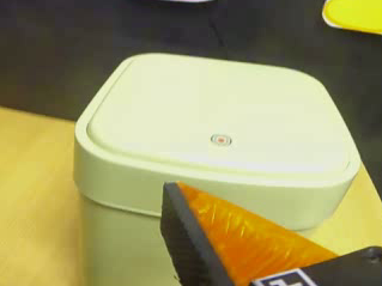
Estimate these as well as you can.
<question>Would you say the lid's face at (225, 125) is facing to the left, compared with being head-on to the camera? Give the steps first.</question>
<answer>Normal (right, down, forward): (0.15, -0.80, -0.58)
Result: no</answer>
